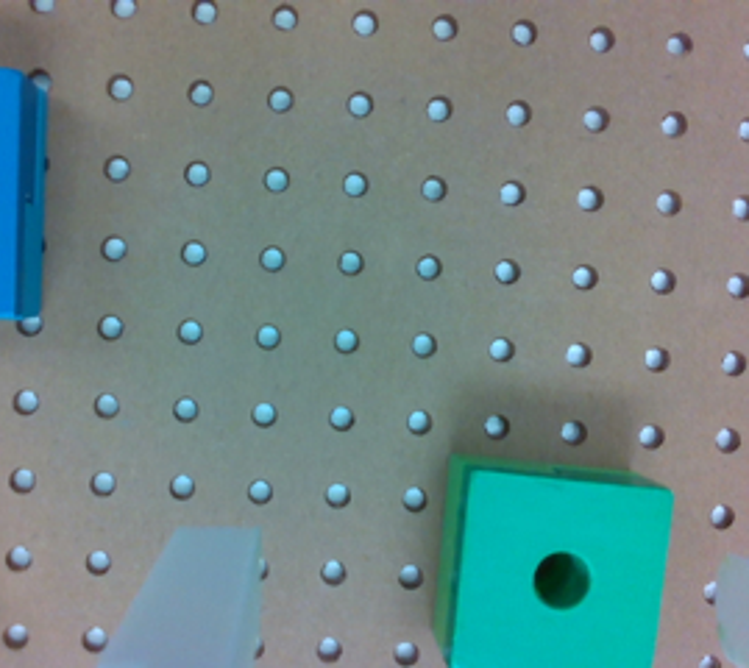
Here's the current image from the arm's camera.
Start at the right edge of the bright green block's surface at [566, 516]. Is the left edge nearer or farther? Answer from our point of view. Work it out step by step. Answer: Normal (right, down, forward): x=0.11, y=0.06, z=-0.99
Result: Nearer
